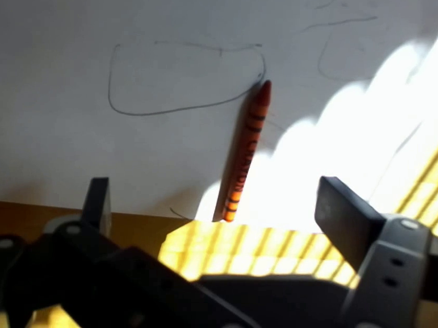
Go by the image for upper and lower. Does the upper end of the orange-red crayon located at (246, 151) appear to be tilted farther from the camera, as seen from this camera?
No.

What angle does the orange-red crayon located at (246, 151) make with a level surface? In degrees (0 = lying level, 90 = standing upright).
0°.

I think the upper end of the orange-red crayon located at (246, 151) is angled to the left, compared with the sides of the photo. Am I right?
No.

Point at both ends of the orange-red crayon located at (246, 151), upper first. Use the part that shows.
(266, 79) and (226, 221)

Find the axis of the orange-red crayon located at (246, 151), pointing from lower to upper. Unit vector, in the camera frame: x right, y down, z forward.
[0.20, -0.82, -0.54]

